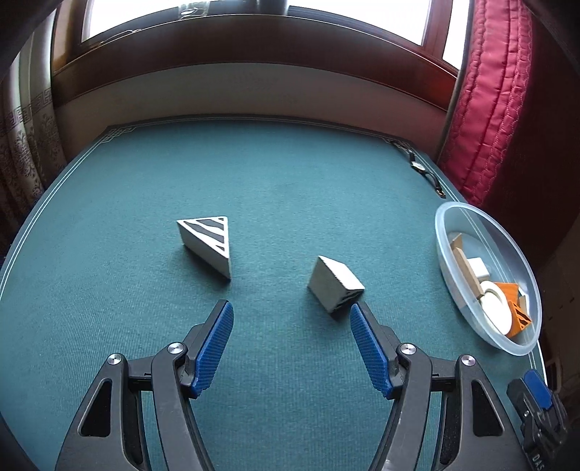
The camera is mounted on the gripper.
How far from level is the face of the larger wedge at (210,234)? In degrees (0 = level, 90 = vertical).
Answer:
0°
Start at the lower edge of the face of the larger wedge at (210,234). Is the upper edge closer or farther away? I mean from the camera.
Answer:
farther away
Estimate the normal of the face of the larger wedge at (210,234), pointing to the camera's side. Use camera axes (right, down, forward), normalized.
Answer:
(0.14, -0.66, -0.74)
